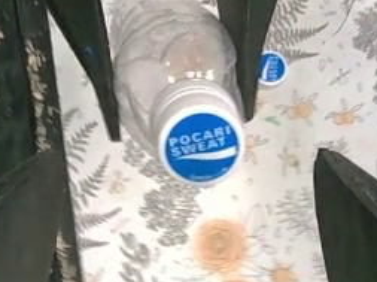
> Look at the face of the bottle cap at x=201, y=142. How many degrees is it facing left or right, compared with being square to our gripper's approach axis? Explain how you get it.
Normal (right, down, forward): x=0.08, y=0.36, z=-0.93
Fingers: x=0.01, y=-0.82, z=0.57
Result: Right by 6 degrees
